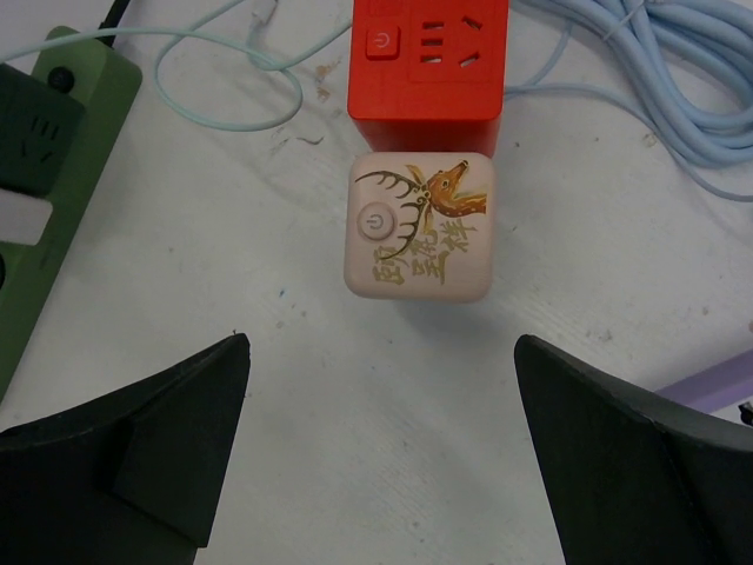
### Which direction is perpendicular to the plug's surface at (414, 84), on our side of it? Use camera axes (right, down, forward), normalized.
(-0.20, -0.02, -0.98)

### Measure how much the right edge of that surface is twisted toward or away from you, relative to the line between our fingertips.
Toward by 10°.

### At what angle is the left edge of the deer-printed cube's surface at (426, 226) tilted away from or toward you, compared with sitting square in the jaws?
Away by 10°.

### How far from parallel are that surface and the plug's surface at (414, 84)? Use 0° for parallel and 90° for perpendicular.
0°.

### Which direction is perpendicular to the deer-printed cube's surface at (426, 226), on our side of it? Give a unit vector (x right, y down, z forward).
(-0.19, -0.02, -0.98)

